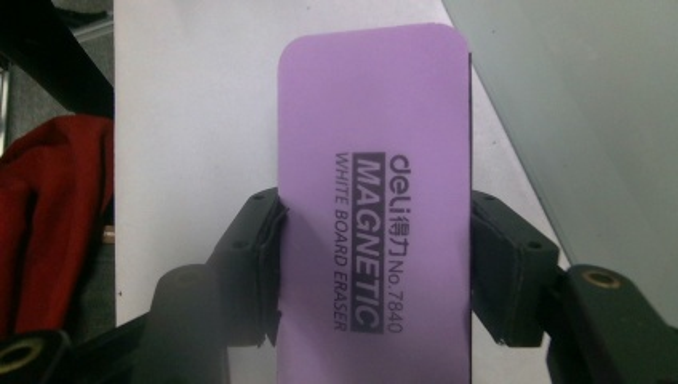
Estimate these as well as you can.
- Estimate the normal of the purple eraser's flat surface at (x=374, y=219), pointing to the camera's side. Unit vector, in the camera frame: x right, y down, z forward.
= [-0.23, -0.03, -0.97]
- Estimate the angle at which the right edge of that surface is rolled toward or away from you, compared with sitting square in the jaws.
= 14 degrees toward me.
